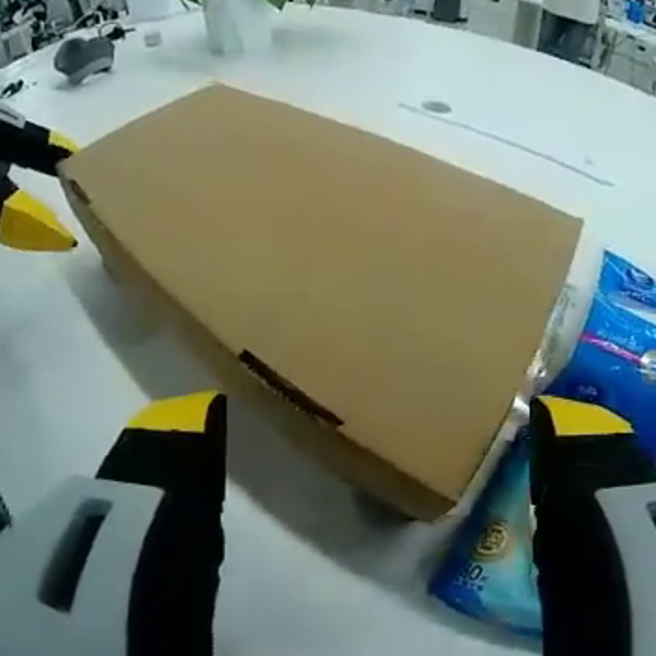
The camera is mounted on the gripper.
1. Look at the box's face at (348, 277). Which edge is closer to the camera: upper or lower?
The lower edge.
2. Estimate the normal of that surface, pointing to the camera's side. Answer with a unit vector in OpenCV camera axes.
(-0.06, -0.56, -0.83)
